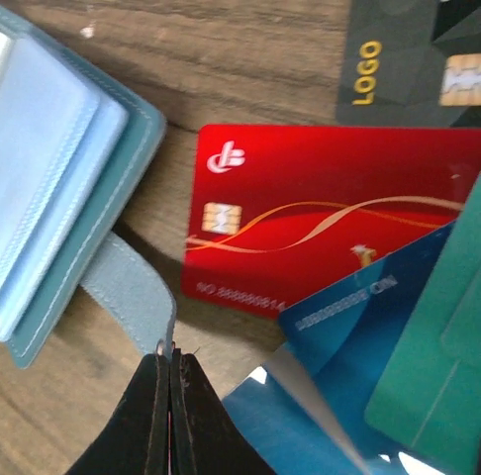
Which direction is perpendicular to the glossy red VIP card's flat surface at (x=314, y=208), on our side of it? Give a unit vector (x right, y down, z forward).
[-0.33, 0.05, -0.94]
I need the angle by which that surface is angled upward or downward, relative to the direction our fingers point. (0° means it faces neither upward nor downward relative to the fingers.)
22° upward
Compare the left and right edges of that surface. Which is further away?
the left edge
